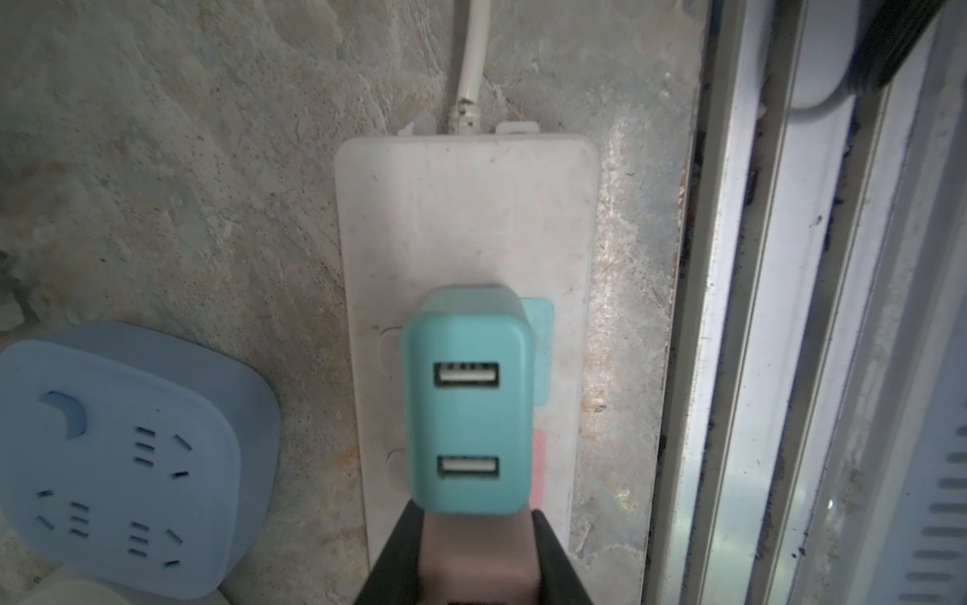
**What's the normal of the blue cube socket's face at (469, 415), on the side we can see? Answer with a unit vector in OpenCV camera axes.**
[0.00, 0.17, -0.98]

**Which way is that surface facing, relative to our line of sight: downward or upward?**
Downward

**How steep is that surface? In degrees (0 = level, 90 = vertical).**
2°

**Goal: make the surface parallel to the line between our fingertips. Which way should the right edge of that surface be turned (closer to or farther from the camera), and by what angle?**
Turn it 4° farther from the camera

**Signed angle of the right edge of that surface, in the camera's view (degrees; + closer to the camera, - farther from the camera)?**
3

